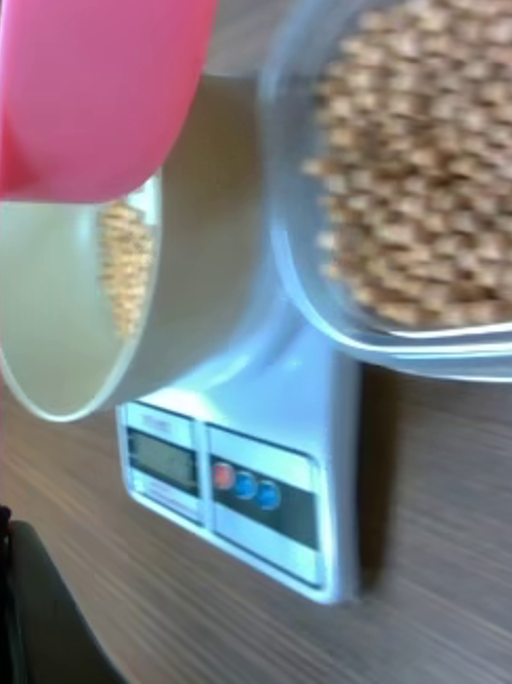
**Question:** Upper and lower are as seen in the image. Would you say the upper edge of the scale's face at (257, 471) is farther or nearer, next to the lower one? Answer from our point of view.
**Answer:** nearer

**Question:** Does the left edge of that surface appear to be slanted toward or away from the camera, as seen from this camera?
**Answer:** away

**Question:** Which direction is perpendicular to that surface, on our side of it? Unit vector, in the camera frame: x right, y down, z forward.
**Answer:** x=-0.75, y=0.15, z=-0.65

